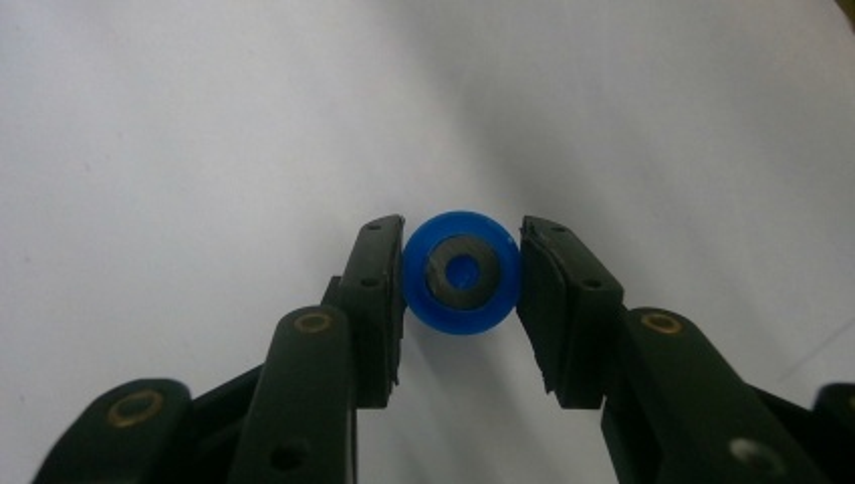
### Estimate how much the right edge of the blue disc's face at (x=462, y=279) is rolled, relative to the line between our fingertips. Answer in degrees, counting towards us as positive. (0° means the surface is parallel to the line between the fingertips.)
3

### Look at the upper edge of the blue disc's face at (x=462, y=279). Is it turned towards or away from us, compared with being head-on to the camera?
Towards us.

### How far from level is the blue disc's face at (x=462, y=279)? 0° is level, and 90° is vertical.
20°.

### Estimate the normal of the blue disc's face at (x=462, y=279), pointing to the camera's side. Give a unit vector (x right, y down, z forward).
[-0.05, 0.14, -0.99]

